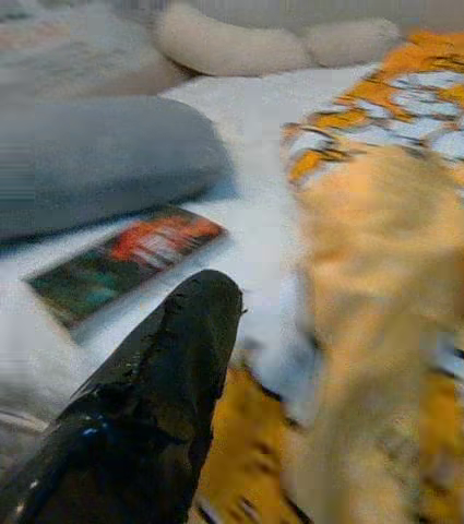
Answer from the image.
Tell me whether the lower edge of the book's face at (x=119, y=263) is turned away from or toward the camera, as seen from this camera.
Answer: Toward
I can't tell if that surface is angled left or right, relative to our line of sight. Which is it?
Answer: Left
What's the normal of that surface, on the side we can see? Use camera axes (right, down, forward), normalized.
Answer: x=-0.32, y=-0.77, z=-0.55
